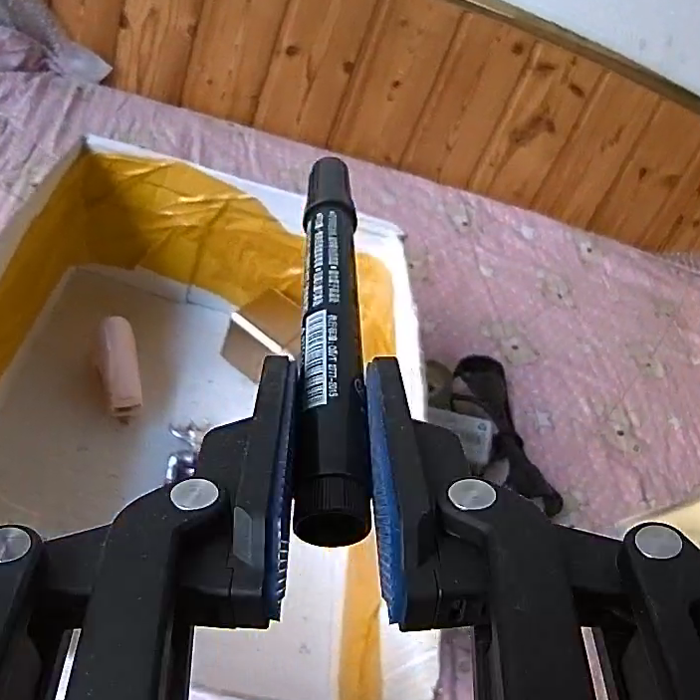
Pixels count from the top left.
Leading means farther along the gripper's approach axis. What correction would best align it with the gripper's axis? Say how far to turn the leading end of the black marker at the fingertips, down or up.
Turn it down by 16 deg
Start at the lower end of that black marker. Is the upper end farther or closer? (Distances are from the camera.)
Farther
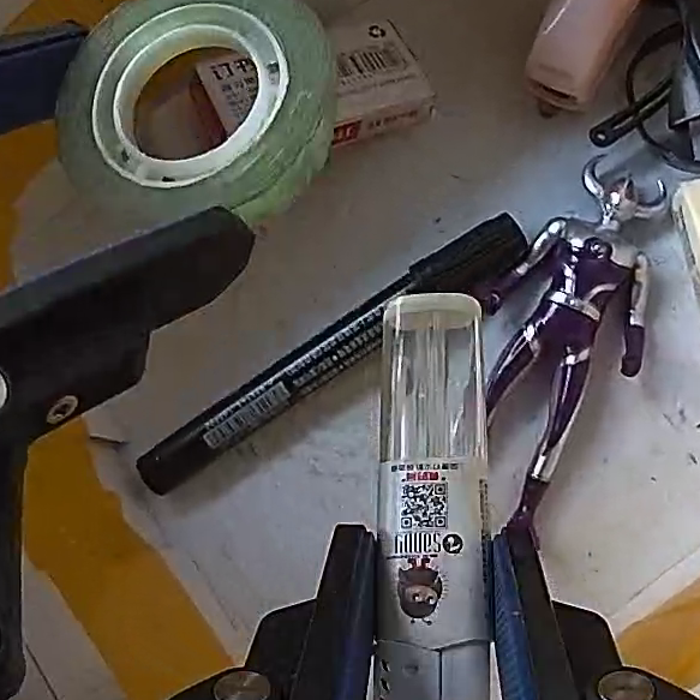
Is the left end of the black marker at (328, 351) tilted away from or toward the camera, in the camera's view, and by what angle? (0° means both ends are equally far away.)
Away by 3 deg
